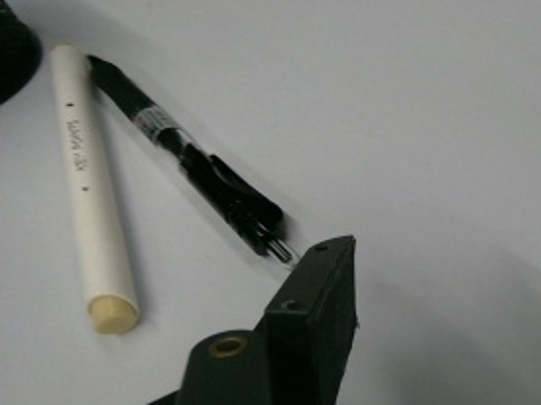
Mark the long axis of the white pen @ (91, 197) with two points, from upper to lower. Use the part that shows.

(61, 45) and (118, 333)

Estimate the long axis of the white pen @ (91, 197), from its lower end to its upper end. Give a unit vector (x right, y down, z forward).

(-0.30, -0.71, 0.64)

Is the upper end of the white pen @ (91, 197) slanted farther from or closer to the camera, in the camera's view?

Farther from the camera.

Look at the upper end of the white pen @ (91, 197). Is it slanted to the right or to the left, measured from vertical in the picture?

To the left.

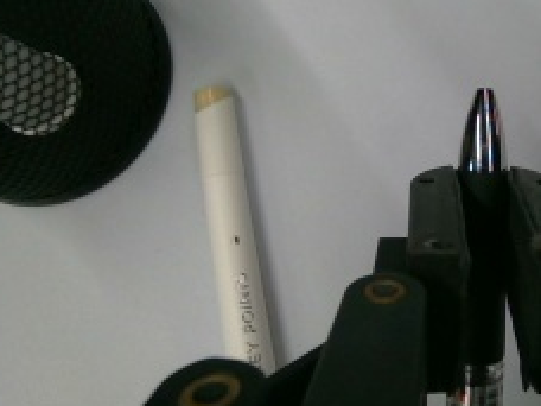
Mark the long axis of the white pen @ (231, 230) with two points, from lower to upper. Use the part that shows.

(253, 378) and (210, 86)

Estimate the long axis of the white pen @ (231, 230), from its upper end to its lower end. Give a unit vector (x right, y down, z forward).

(0.16, 0.97, -0.18)

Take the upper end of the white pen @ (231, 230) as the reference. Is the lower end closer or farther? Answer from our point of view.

Closer.

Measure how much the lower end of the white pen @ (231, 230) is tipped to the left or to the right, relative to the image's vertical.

To the right by 8 degrees.

